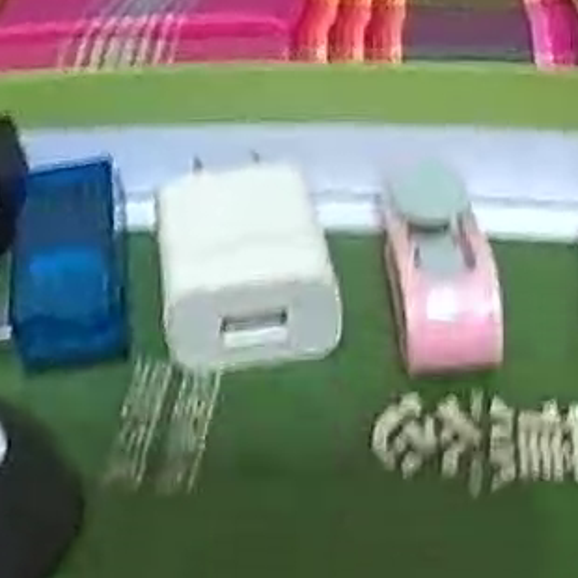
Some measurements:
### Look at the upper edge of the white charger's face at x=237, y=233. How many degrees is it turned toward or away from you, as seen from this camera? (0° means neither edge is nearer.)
52° away

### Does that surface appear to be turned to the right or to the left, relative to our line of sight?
Left

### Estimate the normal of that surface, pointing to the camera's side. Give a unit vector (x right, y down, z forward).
(-0.08, -0.76, -0.65)

